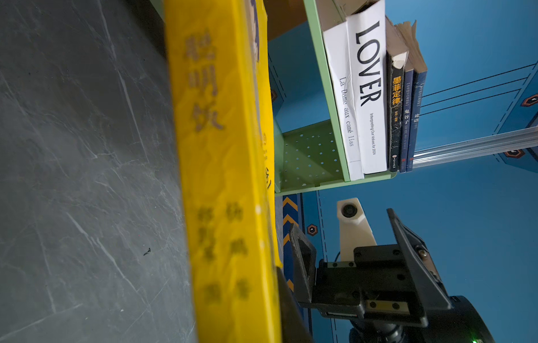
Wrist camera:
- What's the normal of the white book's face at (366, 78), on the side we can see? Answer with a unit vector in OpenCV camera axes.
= [-0.04, 0.79, -0.62]
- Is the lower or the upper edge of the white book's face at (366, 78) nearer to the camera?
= upper
